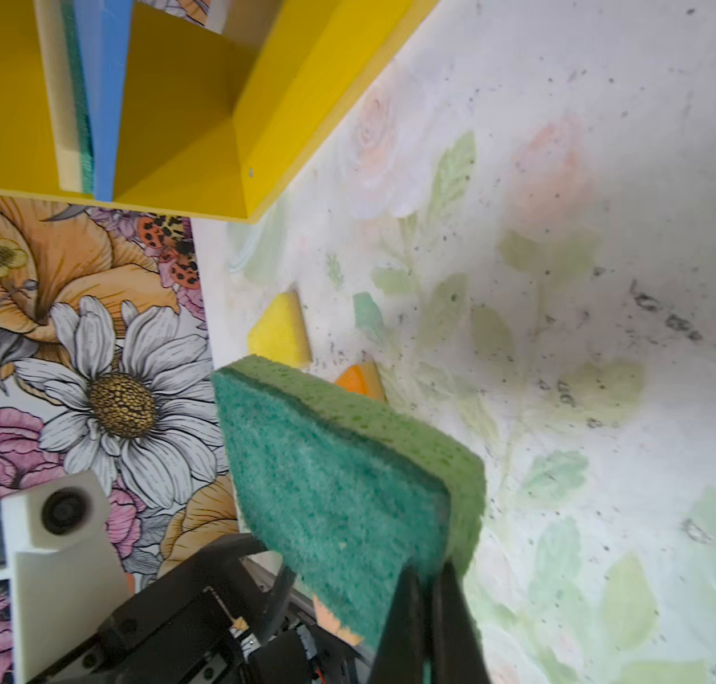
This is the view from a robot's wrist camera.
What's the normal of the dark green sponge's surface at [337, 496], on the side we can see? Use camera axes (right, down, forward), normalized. [-0.78, 0.23, -0.58]
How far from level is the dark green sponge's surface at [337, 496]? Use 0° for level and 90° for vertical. 9 degrees
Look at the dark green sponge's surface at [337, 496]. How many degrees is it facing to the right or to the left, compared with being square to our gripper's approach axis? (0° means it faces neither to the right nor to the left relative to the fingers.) to the left by 43 degrees
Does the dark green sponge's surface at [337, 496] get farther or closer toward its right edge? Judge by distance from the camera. closer
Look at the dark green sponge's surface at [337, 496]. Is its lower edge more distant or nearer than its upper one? more distant
